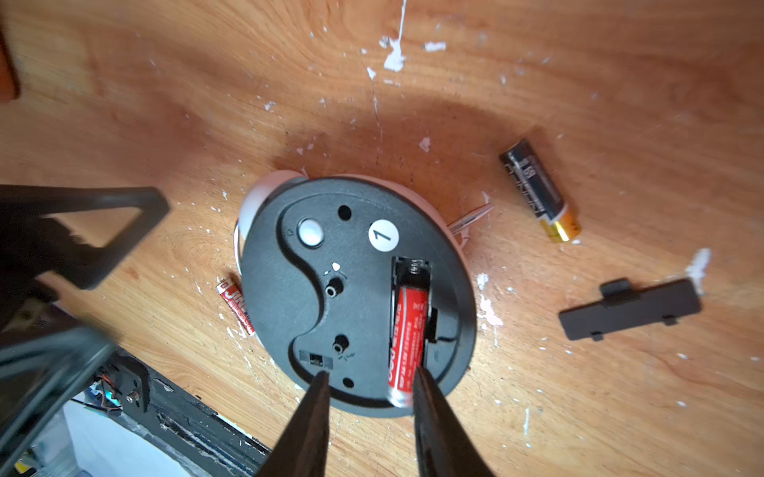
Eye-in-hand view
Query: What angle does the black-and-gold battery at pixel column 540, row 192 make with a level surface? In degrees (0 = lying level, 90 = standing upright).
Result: 1°
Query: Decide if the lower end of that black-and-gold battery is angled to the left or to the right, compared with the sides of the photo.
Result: right
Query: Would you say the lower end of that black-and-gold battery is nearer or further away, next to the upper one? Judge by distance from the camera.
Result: further away
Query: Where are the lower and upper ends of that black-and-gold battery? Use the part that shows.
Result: column 570, row 240 and column 511, row 147
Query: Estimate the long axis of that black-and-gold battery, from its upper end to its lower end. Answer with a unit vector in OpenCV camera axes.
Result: (0.59, 0.80, 0.09)
